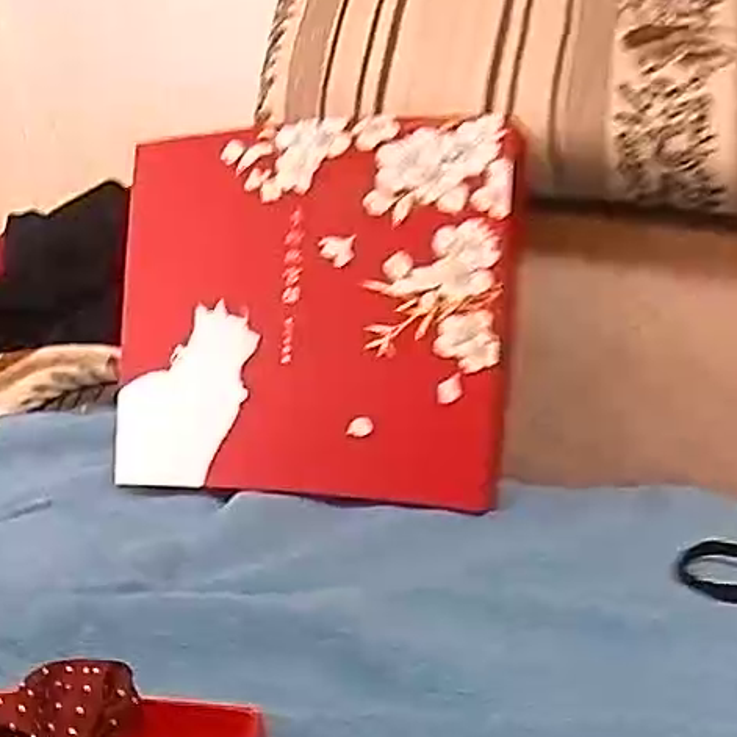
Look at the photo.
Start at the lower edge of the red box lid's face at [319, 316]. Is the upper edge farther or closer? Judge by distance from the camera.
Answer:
Farther
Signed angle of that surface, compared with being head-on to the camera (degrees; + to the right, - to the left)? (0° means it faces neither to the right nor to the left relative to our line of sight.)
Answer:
-23
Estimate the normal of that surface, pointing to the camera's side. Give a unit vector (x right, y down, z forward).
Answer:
x=-0.34, y=-0.09, z=-0.94
